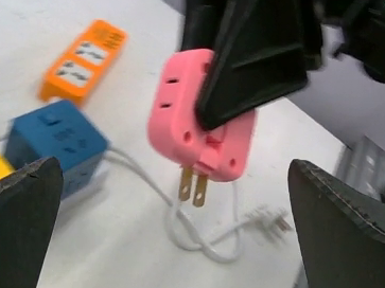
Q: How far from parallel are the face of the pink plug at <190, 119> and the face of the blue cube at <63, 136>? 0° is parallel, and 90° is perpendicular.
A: 40 deg.
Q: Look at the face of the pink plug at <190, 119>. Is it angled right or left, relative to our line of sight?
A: Right.
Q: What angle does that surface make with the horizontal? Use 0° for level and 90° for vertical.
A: 41 deg.
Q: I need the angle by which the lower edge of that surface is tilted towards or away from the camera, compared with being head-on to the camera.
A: 0 deg.
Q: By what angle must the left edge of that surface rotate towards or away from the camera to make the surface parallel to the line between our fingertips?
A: Turn it away from the camera by 49 deg.
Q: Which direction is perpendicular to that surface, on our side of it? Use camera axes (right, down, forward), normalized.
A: x=0.75, y=0.03, z=-0.66
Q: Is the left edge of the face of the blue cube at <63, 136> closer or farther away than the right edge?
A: Closer.
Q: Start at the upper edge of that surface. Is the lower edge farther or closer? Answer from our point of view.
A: Closer.
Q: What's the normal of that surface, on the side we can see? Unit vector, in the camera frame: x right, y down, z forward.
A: x=0.46, y=-0.59, z=-0.66
